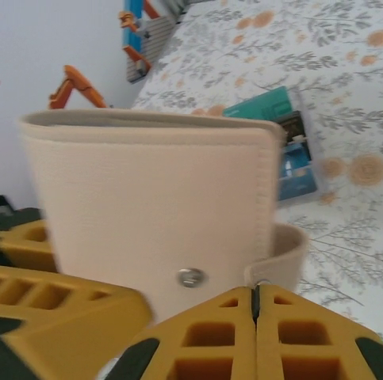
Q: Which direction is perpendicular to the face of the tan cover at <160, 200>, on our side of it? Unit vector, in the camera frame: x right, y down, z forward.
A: [-0.26, 0.49, -0.84]
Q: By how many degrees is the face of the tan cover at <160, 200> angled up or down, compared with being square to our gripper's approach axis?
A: 3° down
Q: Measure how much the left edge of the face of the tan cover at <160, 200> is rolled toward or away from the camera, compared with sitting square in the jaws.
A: 5° away
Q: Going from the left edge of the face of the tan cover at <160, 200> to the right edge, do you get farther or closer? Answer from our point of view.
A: closer
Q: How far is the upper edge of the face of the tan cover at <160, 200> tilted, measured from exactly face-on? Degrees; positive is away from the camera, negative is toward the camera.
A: -33
